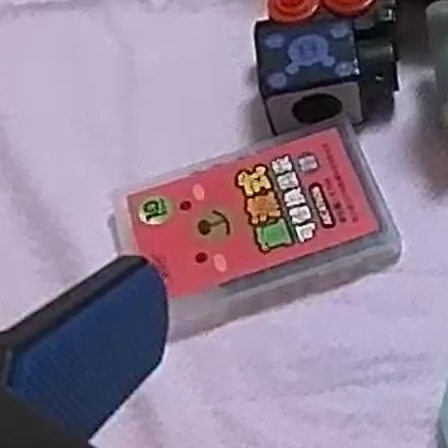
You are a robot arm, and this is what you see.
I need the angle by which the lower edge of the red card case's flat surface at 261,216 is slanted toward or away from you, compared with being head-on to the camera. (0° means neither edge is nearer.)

toward me by 32°

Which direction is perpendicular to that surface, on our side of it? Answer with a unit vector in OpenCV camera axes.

x=-0.20, y=-0.51, z=-0.83

